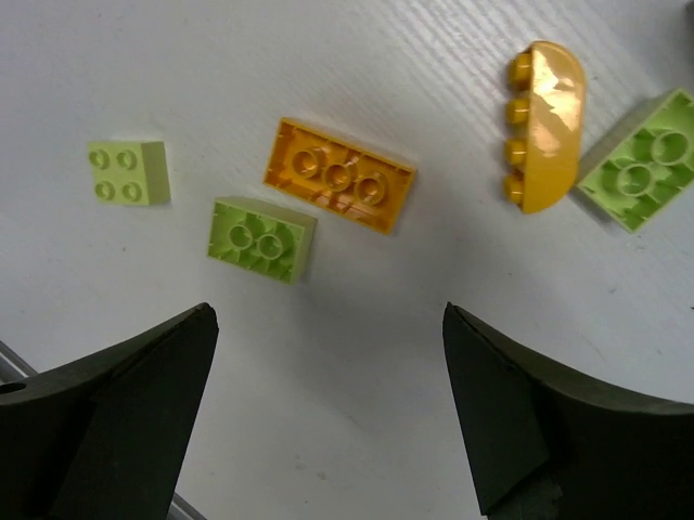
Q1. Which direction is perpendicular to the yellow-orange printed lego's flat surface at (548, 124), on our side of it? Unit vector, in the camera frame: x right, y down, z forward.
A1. [-0.18, 0.31, -0.93]

